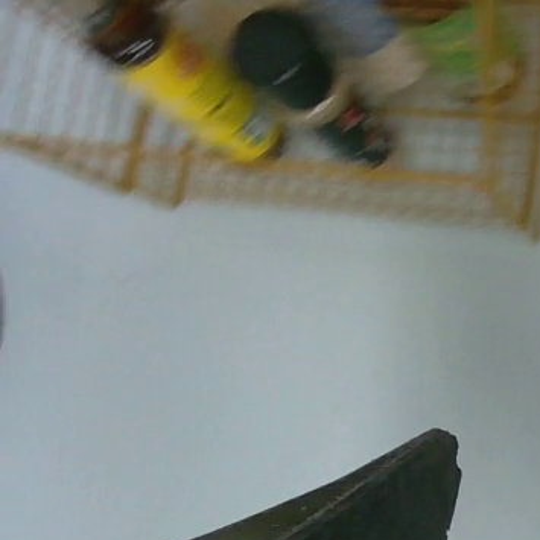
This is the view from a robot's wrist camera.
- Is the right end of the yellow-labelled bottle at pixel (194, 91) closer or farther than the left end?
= farther
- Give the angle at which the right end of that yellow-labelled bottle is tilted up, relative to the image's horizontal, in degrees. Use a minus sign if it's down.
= -37
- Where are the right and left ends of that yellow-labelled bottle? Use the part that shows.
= (278, 154) and (91, 14)
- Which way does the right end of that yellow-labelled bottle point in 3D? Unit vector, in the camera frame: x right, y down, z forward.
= (0.58, 0.30, 0.75)
